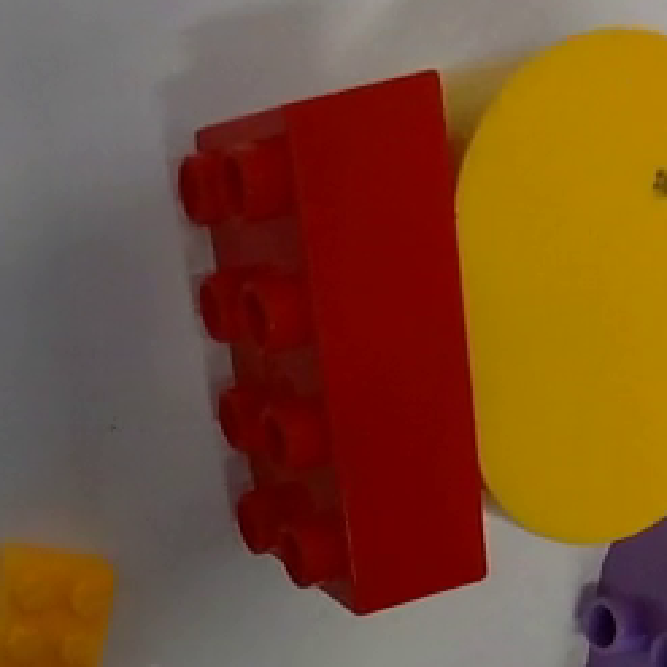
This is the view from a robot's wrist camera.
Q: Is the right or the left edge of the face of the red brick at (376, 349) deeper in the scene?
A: the right edge
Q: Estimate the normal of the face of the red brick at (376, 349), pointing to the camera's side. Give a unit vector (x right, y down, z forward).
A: [0.39, 0.11, -0.91]
